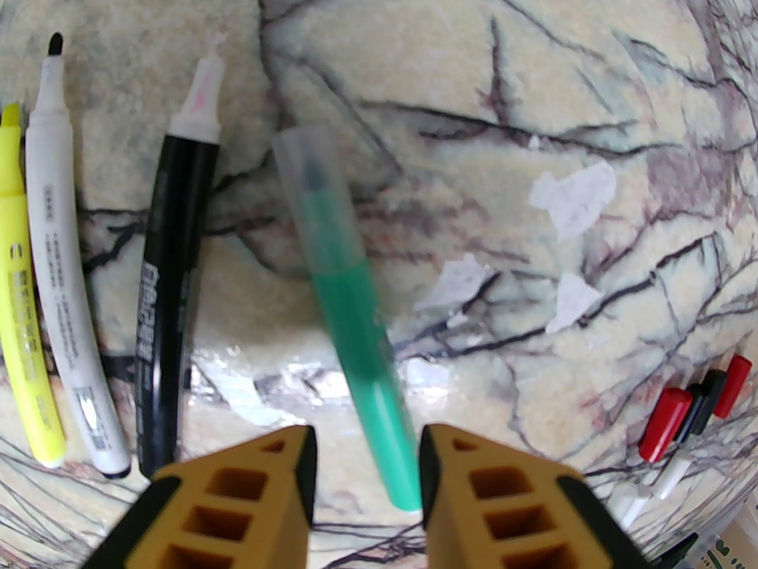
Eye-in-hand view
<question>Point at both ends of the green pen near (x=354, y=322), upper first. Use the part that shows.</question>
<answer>(x=298, y=126) and (x=416, y=511)</answer>
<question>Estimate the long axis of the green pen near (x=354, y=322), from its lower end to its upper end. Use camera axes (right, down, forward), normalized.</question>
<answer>[-0.25, -0.91, -0.33]</answer>
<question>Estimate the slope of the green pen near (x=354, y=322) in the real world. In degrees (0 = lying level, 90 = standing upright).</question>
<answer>1 degree</answer>
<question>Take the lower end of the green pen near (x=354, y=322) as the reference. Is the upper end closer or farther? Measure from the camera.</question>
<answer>Closer</answer>
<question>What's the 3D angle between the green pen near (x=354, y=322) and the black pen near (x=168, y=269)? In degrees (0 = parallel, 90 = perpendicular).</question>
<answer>29 degrees</answer>
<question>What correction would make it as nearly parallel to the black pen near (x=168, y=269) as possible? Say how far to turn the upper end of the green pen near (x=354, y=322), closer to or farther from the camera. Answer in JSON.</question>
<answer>{"turn": "farther", "degrees": 5}</answer>
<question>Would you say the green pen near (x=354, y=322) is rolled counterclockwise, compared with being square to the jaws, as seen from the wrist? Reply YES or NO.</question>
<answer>YES</answer>
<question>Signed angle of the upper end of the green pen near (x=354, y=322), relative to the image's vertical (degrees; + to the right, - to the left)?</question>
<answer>-17</answer>
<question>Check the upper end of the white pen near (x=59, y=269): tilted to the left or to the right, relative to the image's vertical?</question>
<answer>Left</answer>
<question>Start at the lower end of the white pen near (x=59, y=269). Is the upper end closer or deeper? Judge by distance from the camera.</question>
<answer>Closer</answer>
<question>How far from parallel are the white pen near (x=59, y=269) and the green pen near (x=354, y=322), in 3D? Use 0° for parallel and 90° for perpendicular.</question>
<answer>14 degrees</answer>
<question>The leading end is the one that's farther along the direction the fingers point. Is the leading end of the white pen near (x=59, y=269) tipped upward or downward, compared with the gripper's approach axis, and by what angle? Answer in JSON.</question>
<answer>{"direction": "up", "degrees": 73}</answer>
